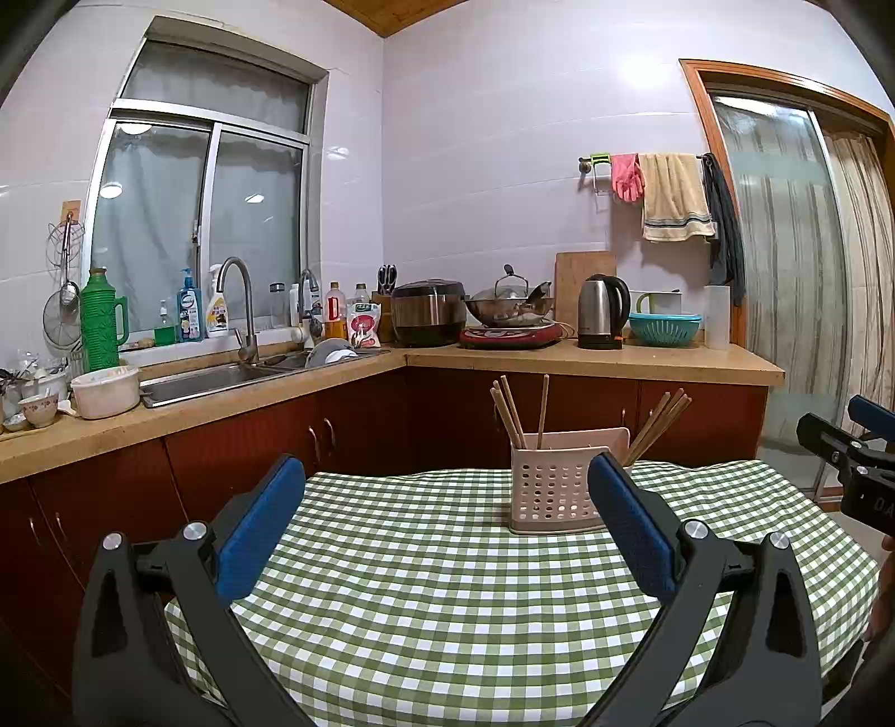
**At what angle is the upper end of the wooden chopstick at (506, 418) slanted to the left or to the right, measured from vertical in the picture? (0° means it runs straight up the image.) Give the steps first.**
Ends: upper (494, 387); lower (519, 449)
Result: Left by 22 degrees.

